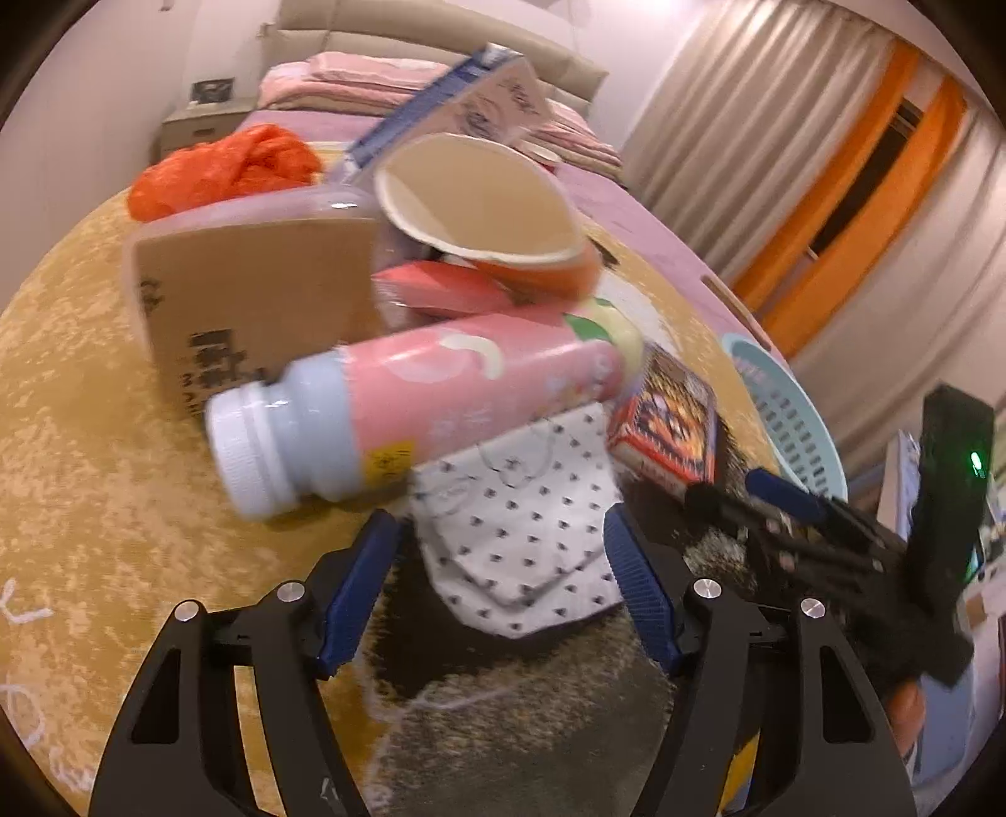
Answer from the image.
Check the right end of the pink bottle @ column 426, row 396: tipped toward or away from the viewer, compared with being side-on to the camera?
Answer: away from the viewer
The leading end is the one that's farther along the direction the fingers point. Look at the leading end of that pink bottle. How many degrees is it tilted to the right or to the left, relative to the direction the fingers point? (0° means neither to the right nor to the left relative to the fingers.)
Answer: 55° to the right
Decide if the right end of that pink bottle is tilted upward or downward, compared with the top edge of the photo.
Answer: upward
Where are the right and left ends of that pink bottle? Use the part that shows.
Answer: column 641, row 334 and column 216, row 468
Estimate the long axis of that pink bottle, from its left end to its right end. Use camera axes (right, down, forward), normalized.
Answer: (0.80, -0.29, 0.52)
